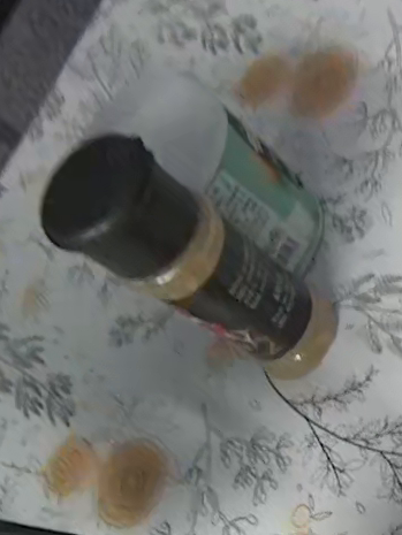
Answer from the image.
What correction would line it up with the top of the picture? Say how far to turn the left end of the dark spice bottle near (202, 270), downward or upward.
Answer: turn it downward by 34 degrees
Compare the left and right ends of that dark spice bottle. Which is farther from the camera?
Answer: the right end
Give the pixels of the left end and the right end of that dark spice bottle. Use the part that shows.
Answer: (56, 170) and (324, 354)
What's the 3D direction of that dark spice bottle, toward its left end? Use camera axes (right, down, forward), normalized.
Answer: (-0.70, -0.48, -0.52)
